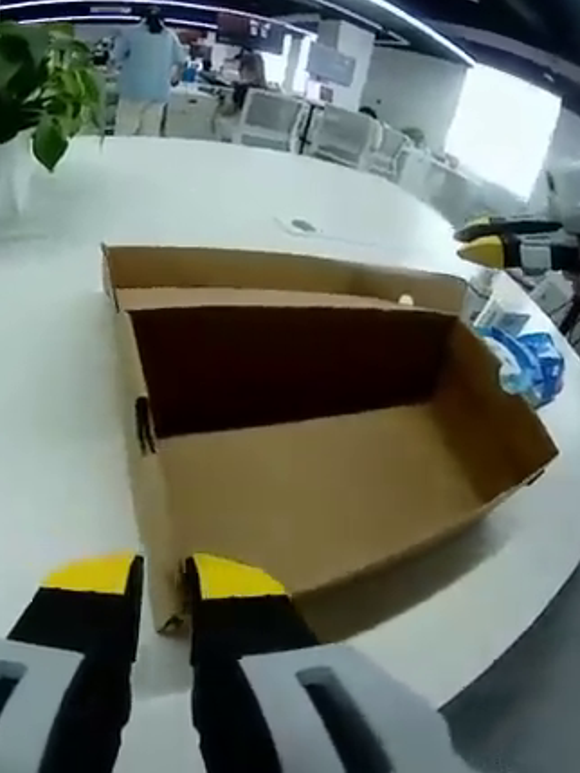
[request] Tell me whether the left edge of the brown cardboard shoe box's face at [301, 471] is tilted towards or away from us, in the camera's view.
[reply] towards us
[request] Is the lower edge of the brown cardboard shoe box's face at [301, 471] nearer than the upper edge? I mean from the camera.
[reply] yes
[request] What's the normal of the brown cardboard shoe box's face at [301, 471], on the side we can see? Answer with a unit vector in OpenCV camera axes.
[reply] [0.34, -0.64, -0.69]
